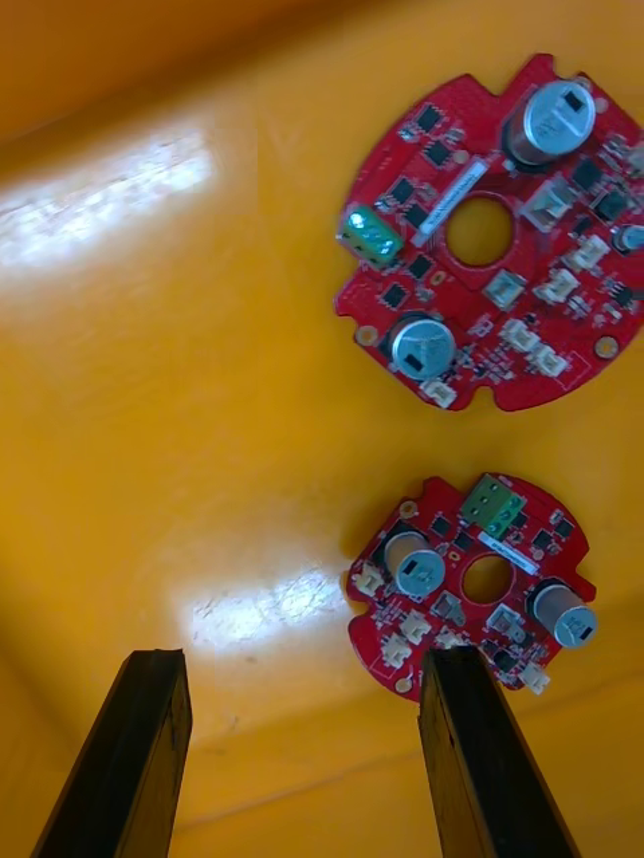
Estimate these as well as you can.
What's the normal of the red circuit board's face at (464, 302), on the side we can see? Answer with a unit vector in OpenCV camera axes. x=-0.05, y=0.28, z=-0.96
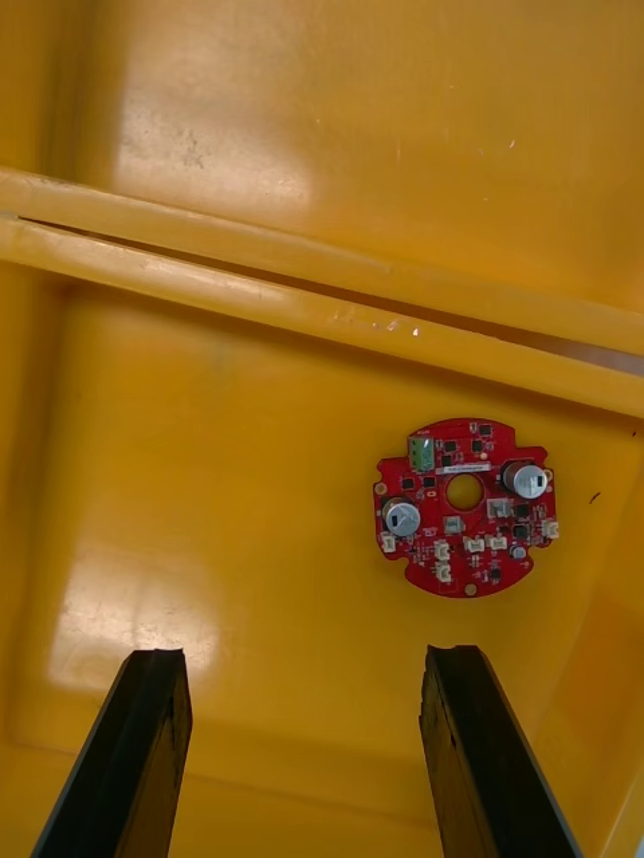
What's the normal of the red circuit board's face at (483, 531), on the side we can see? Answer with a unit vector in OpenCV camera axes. x=0.01, y=0.05, z=-1.00
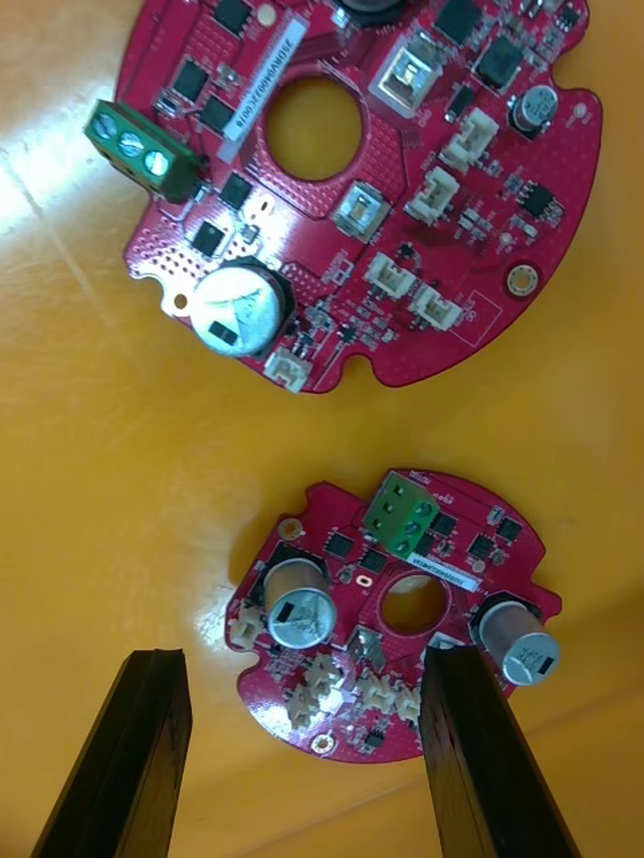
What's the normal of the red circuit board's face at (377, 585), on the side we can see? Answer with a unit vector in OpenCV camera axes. x=0.18, y=0.25, z=-0.95
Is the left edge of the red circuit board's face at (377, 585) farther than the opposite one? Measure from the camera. No
